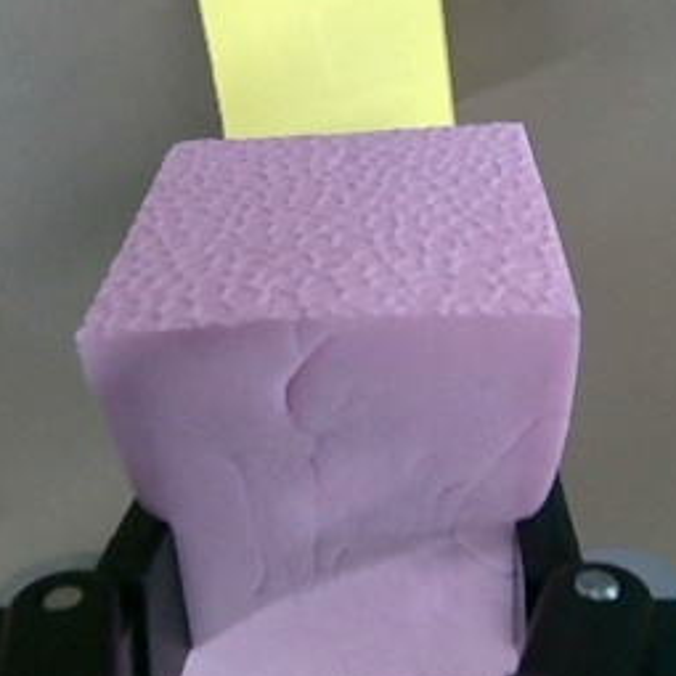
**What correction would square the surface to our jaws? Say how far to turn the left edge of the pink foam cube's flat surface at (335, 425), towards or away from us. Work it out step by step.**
Normal (right, down, forward): [-0.04, 0.58, -0.81]
Line between the fingertips: [1.00, -0.01, -0.08]
Result: Turn it 1 degree away from us.

